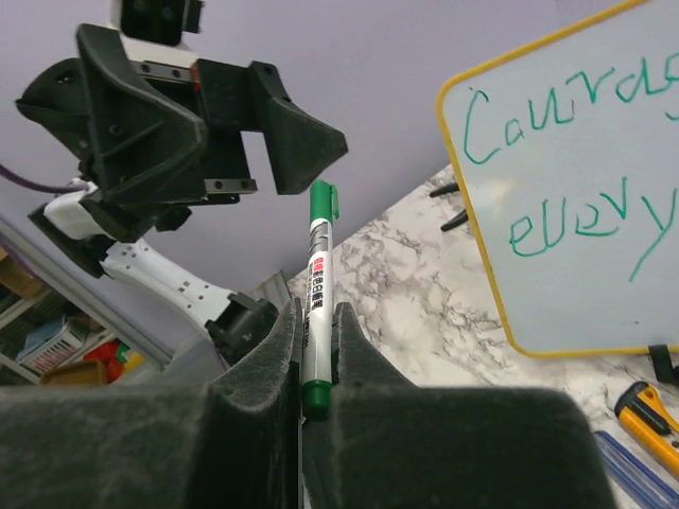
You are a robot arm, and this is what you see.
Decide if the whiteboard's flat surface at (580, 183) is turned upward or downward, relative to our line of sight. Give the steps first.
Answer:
Normal (right, down, forward): x=-0.48, y=0.37, z=-0.79
Result: down
